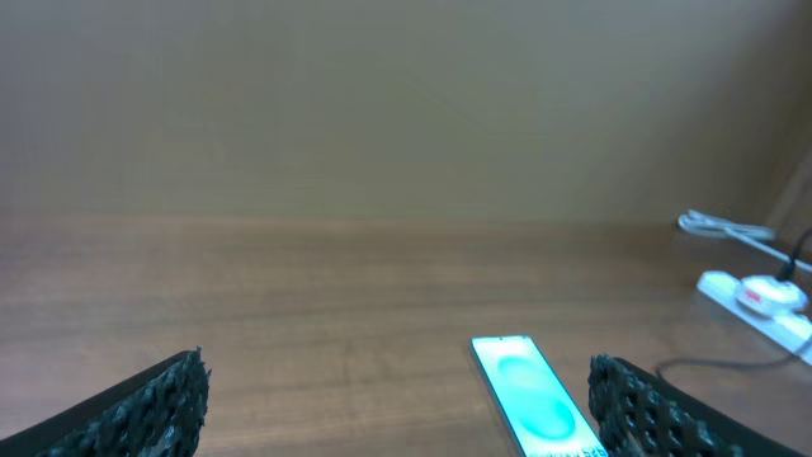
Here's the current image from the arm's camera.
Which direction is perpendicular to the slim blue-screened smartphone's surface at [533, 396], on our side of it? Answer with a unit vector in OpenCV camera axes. x=0.12, y=-0.89, z=-0.44
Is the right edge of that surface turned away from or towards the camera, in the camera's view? away
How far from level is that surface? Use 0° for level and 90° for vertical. 1 degree
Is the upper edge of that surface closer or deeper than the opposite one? deeper
